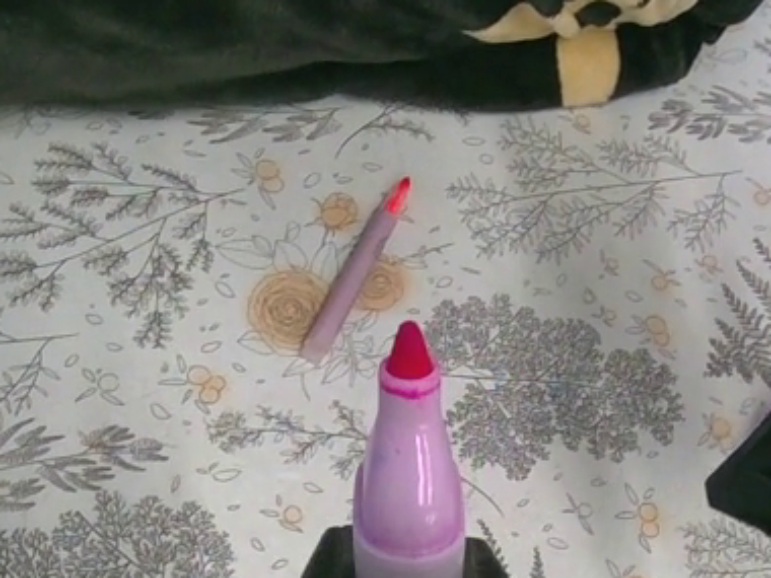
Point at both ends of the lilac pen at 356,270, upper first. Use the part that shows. 407,177 and 307,360
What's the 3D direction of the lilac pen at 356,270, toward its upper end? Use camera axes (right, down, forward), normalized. (0.41, -0.77, 0.48)
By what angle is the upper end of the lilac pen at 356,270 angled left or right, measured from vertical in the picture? 29 degrees right
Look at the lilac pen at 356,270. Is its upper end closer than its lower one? No
